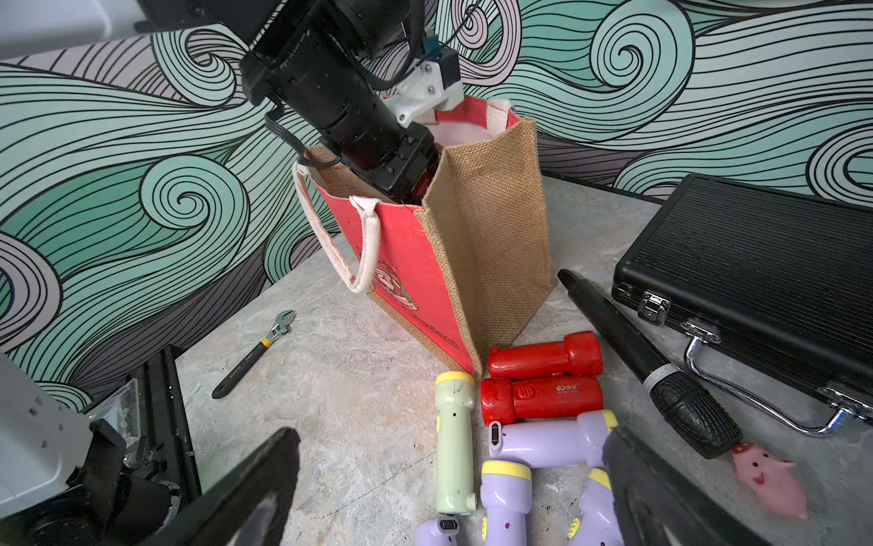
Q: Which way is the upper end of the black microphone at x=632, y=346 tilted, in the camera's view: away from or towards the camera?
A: away from the camera
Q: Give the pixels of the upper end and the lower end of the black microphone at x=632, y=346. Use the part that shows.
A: x=561, y=269 and x=728, y=451
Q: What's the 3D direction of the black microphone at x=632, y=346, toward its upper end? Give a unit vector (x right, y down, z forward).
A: x=-0.24, y=-0.57, z=0.78
